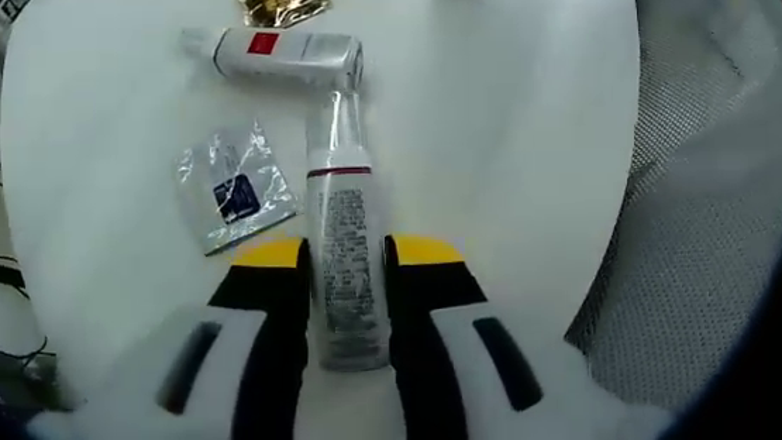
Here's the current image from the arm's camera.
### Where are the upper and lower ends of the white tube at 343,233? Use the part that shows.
333,92 and 355,370

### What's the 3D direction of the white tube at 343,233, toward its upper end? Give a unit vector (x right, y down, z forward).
(-0.14, -0.97, 0.20)

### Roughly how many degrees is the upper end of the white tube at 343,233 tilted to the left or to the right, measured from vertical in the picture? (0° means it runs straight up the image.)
Left by 4°

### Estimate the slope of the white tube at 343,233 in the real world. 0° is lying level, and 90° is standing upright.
7°

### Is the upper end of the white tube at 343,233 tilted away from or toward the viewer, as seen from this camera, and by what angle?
Away by 13°

